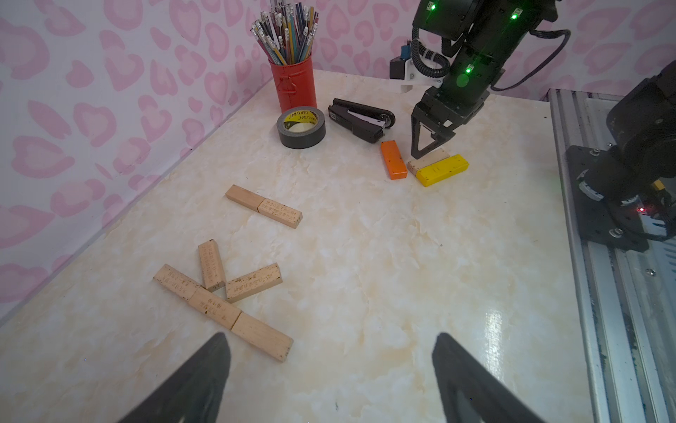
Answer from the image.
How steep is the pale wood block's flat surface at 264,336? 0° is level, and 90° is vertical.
2 degrees
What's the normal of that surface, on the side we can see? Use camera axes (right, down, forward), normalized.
x=-0.04, y=-0.57, z=-0.82
